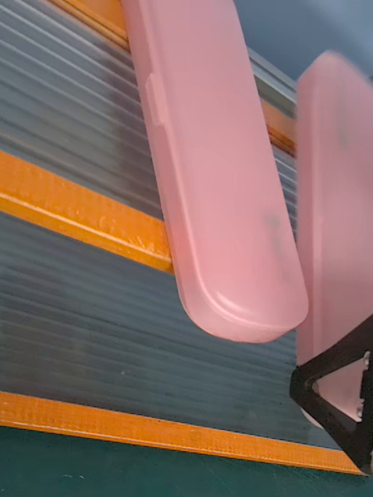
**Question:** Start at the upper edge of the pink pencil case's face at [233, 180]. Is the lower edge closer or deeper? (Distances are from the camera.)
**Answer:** Closer.

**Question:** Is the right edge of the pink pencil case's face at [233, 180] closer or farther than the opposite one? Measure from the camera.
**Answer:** Farther.

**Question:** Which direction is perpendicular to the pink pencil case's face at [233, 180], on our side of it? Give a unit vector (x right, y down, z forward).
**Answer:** (0.51, -0.51, -0.69)

